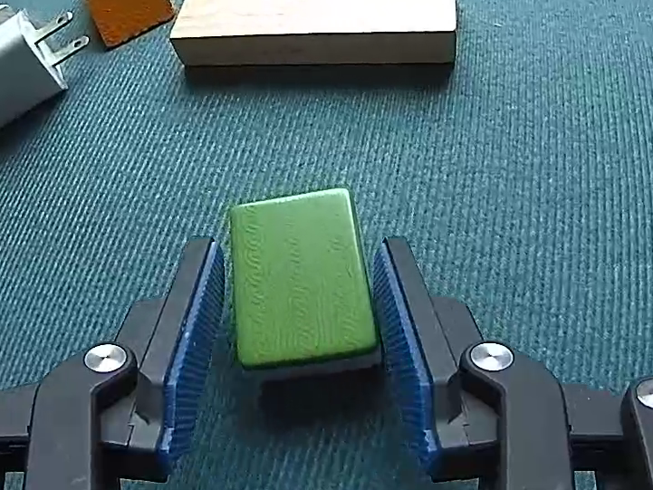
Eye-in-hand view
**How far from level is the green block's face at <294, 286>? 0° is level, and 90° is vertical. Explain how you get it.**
Normal (right, down, forward): [-0.12, -0.39, -0.91]
Up: [-0.16, -0.40, -0.90]
Result: 2°

